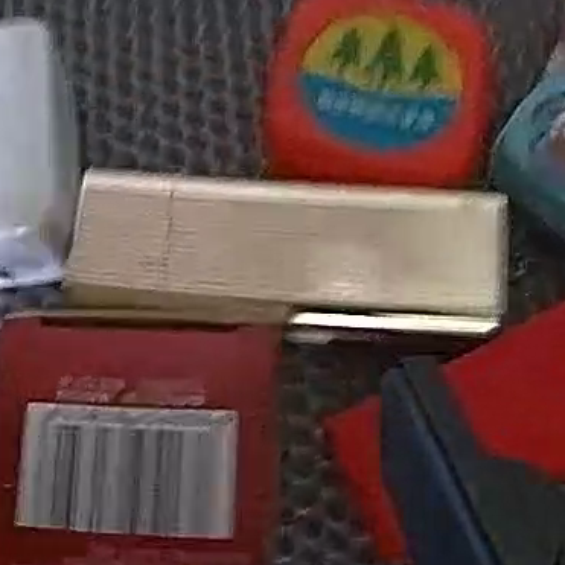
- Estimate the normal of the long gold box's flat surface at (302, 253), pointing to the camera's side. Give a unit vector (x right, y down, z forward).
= [0.01, -0.19, -0.98]
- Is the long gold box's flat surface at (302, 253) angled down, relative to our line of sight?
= no
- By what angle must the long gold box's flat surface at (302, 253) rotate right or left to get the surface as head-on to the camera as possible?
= turn it 2 degrees left
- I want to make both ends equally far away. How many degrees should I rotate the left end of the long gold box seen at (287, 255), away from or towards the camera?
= 0 degrees
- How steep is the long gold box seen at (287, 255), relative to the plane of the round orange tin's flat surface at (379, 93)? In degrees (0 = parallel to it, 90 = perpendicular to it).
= 1 degree
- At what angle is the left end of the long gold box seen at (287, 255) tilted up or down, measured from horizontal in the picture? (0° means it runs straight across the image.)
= 4 degrees up
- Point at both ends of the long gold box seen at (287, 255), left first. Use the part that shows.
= (66, 238) and (507, 267)
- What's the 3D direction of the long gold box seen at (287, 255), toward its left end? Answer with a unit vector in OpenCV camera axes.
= [-1.00, -0.07, 0.00]
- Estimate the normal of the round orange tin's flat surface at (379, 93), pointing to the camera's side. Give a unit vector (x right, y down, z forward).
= [0.01, -0.31, -0.95]
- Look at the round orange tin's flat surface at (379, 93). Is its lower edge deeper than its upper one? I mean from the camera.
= no
